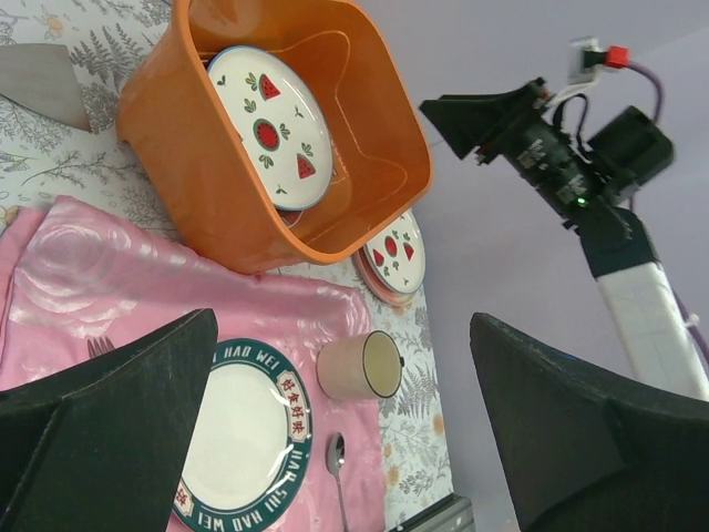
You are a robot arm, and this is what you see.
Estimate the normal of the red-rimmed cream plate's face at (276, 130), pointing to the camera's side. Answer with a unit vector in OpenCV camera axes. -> [0.77, -0.18, -0.61]
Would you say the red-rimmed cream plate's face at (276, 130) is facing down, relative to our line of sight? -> no
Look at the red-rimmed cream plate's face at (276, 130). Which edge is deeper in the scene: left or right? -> the right edge
